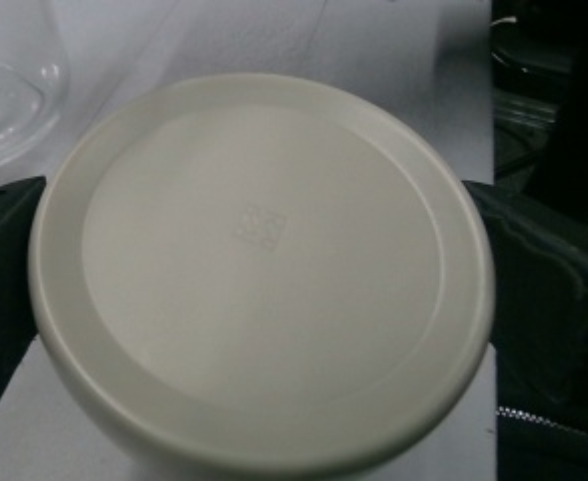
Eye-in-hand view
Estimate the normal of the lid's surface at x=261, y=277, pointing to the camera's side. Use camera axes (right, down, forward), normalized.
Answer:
(0.16, -0.46, -0.87)
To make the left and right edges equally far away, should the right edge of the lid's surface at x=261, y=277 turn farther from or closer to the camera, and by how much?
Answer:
Turn it closer to the camera by 6 degrees.
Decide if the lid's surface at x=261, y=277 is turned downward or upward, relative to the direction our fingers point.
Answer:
Up.
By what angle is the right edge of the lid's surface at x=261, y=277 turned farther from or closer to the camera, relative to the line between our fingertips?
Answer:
Farther by 1 degree.
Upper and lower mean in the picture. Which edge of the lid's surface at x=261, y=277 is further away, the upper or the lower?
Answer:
Upper.
